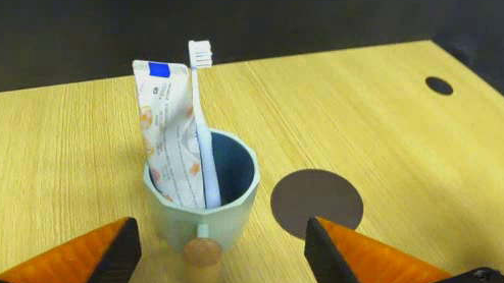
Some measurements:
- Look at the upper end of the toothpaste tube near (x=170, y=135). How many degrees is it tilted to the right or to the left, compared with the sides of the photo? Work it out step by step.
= Ends: upper (x=158, y=57); lower (x=184, y=212)
Result: 10 degrees left
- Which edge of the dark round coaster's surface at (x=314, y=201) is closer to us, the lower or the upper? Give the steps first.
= Normal (right, down, forward): [0.13, -0.62, -0.77]
Result: Lower
